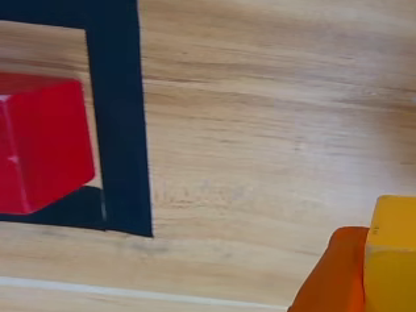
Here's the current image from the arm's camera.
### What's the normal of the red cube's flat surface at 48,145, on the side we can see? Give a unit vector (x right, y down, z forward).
(0.91, 0.08, -0.41)

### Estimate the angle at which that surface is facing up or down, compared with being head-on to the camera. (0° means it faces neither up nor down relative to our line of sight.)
6 degrees down

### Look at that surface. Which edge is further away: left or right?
the right edge

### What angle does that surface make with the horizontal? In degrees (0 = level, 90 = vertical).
86 degrees

